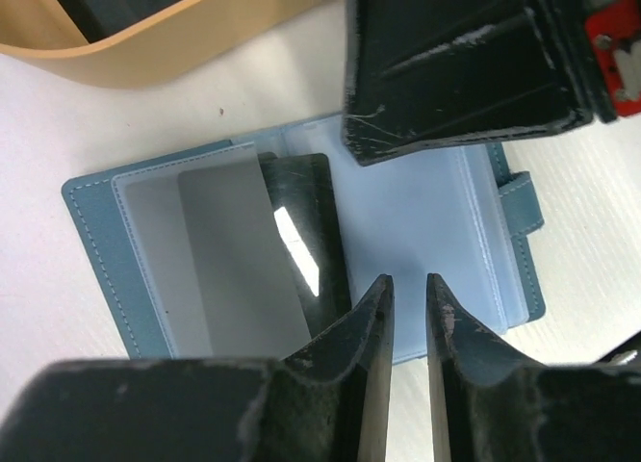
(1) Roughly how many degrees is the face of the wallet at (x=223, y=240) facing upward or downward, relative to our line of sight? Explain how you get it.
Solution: Normal (right, down, forward): [-0.09, 0.07, -0.99]
Result: 6° downward
